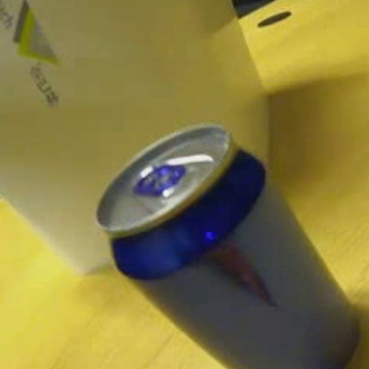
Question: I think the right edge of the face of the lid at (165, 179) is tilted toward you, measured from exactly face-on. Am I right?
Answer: yep

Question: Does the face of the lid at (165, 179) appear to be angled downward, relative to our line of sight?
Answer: nope

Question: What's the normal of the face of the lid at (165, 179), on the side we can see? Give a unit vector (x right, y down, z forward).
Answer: [-0.50, -0.73, -0.47]

